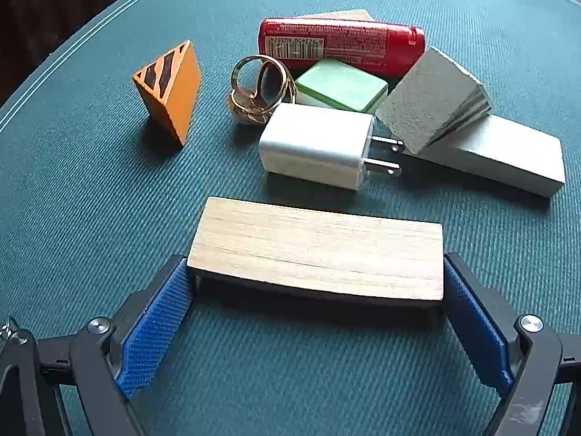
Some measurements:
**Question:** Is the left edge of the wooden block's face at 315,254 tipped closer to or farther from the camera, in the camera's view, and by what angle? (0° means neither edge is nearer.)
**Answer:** Farther by 2°.

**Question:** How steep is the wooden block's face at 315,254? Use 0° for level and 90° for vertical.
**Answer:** 0°.

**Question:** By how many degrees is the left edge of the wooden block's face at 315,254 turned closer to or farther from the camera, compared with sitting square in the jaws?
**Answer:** Farther by 1°.

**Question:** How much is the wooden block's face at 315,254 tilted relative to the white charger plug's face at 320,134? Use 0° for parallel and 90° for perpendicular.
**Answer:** 3°.

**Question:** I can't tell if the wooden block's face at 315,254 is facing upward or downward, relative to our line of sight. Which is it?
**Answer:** Up.

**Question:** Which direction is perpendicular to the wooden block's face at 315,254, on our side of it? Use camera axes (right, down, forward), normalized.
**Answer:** (-0.09, -0.47, -0.88)

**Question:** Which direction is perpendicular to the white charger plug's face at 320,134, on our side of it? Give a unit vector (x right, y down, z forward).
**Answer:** (-0.13, -0.46, -0.88)

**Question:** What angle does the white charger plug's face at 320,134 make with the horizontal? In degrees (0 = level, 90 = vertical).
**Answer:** 2°.

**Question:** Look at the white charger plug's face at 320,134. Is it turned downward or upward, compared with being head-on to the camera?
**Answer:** Up.

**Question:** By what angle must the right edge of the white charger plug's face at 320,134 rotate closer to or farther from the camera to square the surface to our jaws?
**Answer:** Turn it farther from the camera by 4°.

